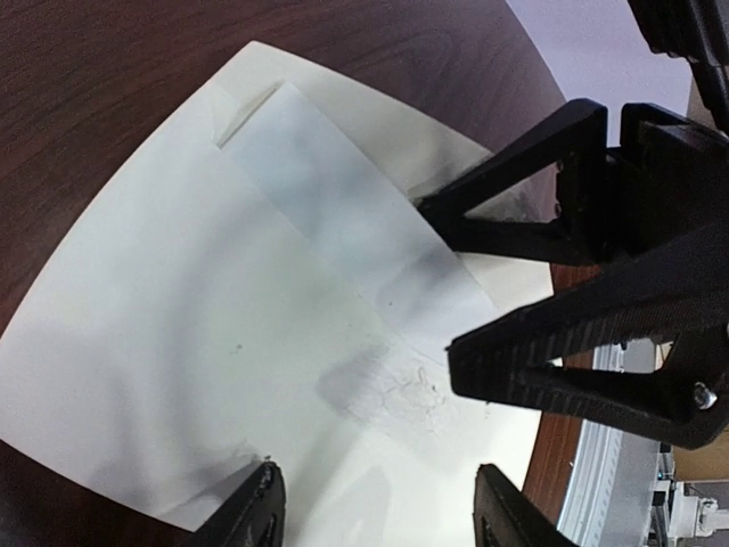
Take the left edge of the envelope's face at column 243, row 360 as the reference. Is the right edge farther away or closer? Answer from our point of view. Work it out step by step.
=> Normal (right, down, forward): x=0.64, y=-0.19, z=-0.74
Result: Farther away
